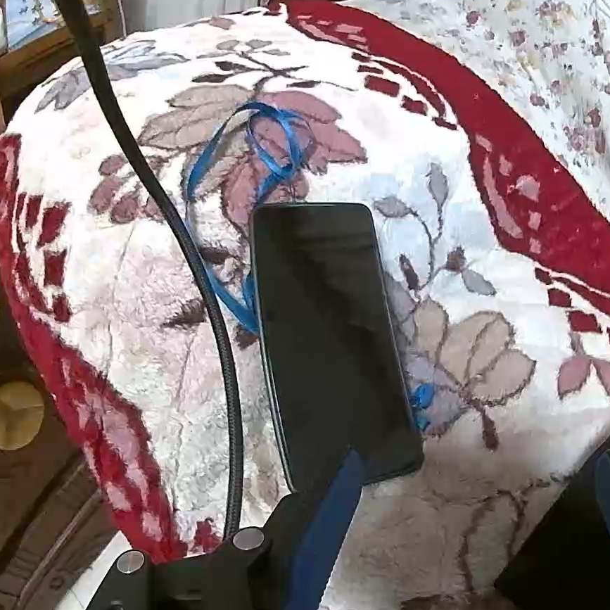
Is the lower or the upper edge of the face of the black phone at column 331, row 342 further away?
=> The upper edge.
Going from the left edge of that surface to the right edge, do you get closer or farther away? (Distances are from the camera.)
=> Farther away.
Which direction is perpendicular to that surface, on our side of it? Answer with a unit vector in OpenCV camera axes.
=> x=0.19, y=-0.34, z=-0.92
